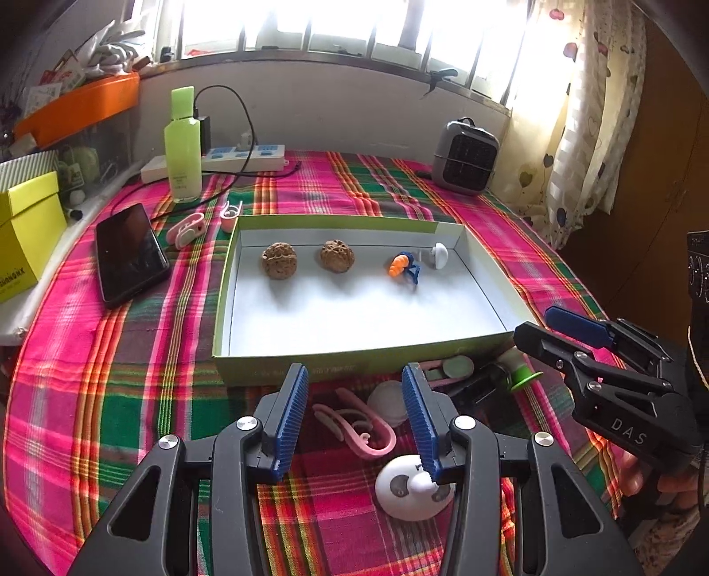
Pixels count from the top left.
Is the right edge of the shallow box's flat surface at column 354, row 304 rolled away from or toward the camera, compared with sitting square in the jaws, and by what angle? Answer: 9° away.
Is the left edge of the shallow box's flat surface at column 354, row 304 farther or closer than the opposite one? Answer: Closer.
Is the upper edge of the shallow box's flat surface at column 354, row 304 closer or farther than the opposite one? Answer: Farther.
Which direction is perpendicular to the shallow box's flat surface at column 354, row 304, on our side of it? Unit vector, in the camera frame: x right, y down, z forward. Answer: (0.17, -0.69, -0.70)
